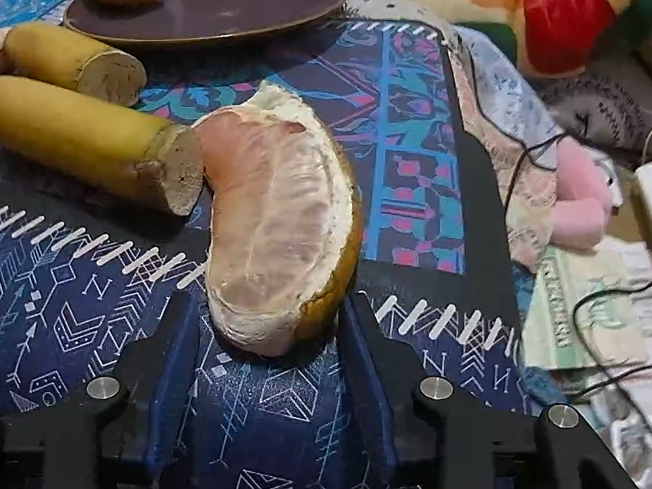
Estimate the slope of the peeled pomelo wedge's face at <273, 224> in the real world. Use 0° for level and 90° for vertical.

19 deg

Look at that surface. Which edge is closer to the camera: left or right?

Right

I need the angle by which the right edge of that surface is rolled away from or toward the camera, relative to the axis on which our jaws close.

19 deg toward

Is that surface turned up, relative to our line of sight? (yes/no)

Yes

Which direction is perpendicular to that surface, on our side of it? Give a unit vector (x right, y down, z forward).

[-0.20, -0.50, -0.84]

